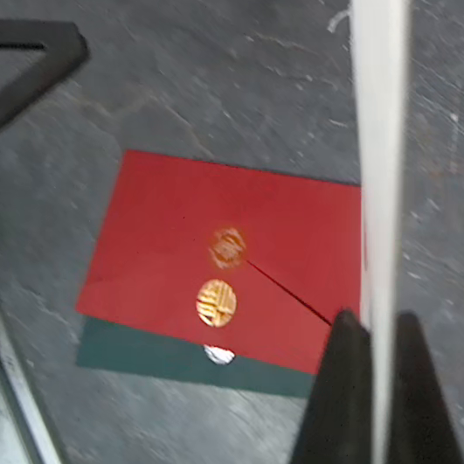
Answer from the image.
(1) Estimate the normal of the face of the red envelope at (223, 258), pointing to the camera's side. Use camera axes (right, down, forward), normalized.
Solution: (-0.43, -0.08, -0.90)
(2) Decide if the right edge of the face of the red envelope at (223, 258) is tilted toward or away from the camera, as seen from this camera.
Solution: Toward.
